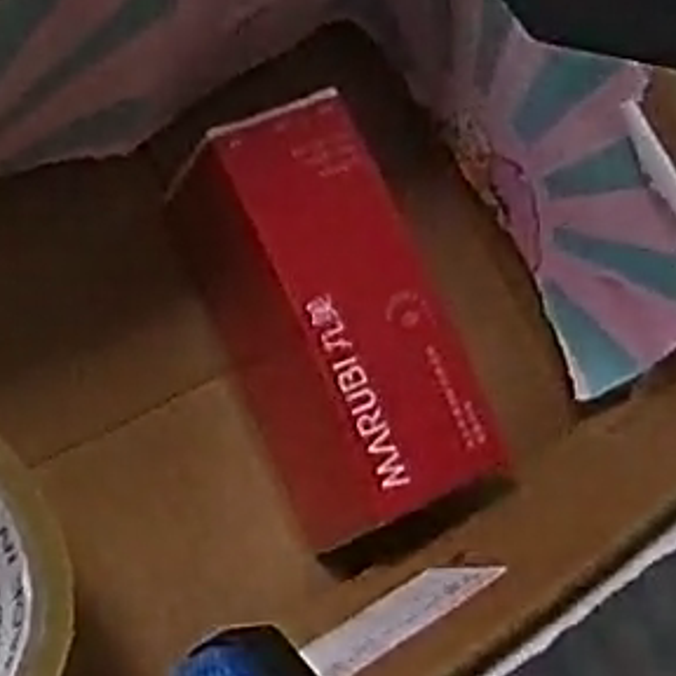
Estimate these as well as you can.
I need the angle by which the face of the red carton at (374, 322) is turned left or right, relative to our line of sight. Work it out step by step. Normal (right, down, forward): [0.39, -0.32, -0.86]
Result: 26 deg right.
